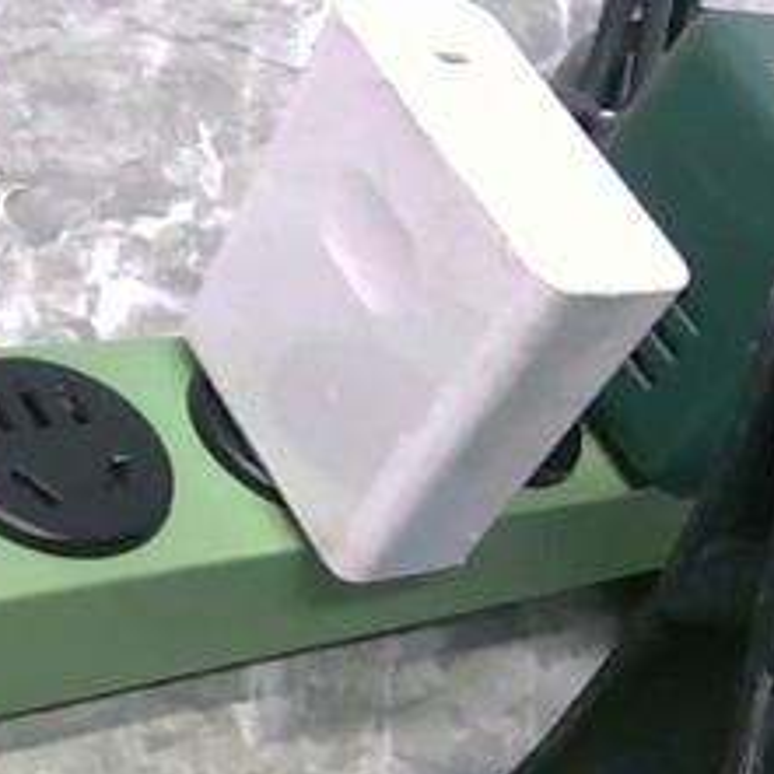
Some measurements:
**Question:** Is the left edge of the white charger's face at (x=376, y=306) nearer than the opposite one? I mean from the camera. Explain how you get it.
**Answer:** Normal (right, down, forward): x=-0.73, y=0.06, z=-0.68
Result: no

